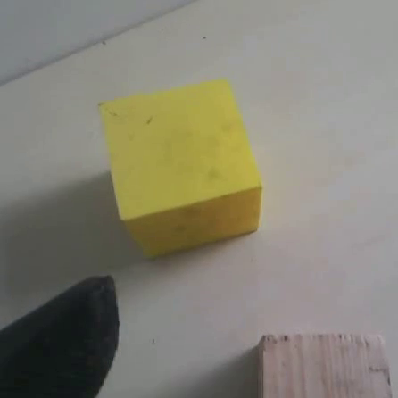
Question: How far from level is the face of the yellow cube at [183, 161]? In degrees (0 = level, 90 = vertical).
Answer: 1°

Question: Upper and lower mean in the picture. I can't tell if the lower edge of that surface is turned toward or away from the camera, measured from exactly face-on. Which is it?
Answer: toward the camera

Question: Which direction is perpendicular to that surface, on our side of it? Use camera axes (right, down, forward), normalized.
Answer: (-0.08, -0.40, -0.91)

